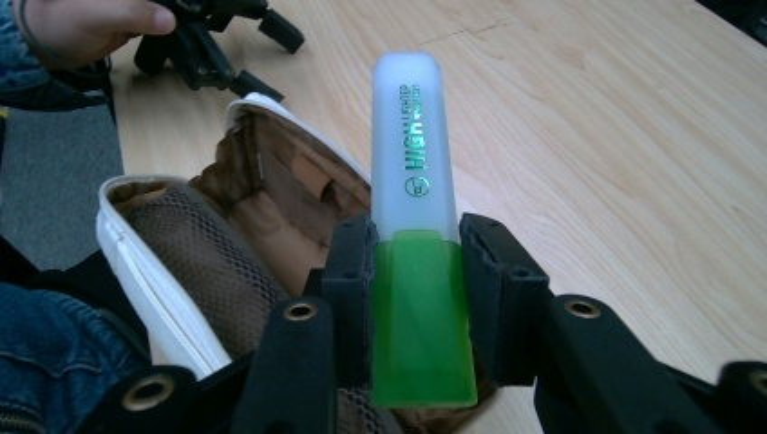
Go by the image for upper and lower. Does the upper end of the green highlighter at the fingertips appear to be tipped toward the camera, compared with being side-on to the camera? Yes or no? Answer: no
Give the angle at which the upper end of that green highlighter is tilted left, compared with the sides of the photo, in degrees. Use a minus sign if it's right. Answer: 4
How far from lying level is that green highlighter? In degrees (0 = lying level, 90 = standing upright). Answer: 4°
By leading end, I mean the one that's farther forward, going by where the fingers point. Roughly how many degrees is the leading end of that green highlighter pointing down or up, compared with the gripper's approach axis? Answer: 45° up
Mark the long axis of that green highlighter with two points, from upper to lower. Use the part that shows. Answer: column 403, row 52 and column 428, row 406
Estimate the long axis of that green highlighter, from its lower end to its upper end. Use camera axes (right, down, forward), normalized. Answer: x=-0.02, y=-0.89, z=0.46
